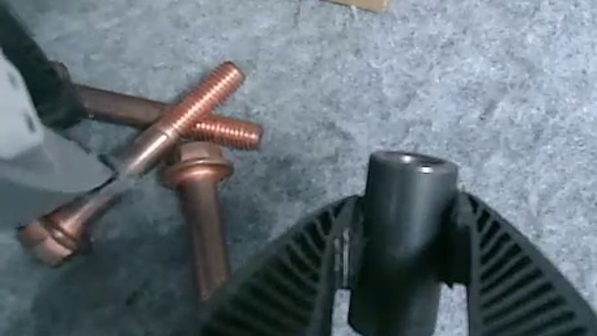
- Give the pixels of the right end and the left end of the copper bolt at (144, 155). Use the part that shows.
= (235, 65) and (39, 258)
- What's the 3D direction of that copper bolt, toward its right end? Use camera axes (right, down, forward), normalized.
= [0.64, -0.75, 0.17]
